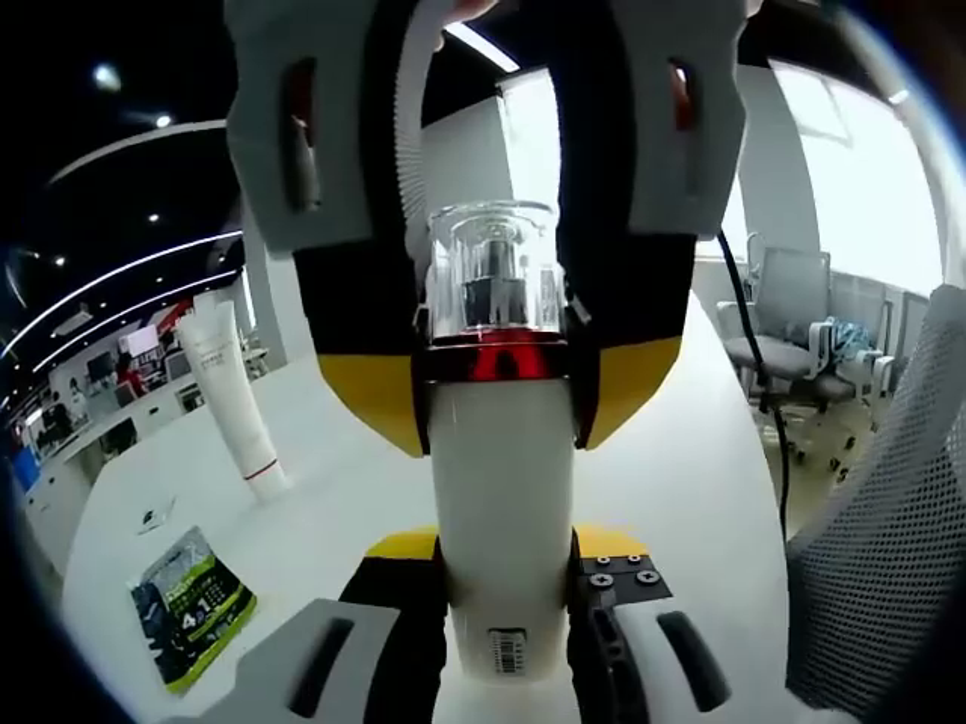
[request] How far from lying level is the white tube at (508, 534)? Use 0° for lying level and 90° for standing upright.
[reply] 71 degrees
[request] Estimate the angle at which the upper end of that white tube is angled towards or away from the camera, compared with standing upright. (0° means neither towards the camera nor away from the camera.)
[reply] 17 degrees away
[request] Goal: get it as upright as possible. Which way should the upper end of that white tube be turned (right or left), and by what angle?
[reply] turn it 9 degrees left
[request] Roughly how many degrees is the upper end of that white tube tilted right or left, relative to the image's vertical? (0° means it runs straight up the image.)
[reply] 1 degree left
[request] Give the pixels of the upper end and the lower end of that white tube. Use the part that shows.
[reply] (505, 381) and (510, 682)
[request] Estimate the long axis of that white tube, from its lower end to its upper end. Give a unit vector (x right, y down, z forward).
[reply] x=-0.03, y=-1.00, z=0.03
